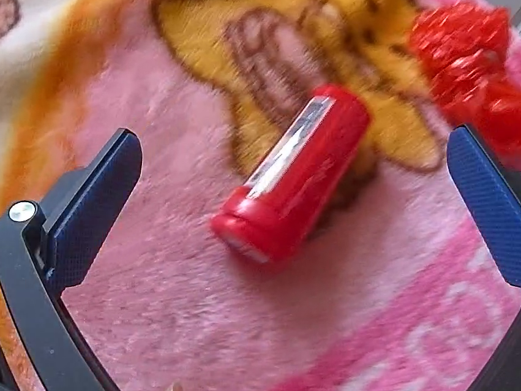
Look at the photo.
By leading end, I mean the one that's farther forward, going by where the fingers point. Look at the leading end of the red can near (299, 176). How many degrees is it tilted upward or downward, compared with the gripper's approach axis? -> 22° up
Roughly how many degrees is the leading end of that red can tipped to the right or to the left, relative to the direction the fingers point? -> 32° right
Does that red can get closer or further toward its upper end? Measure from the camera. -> further
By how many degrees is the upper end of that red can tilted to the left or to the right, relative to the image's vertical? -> 34° right
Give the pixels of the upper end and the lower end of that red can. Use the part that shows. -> (352, 93) and (243, 256)
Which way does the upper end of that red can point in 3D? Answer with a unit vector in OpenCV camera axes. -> [0.54, -0.76, 0.37]
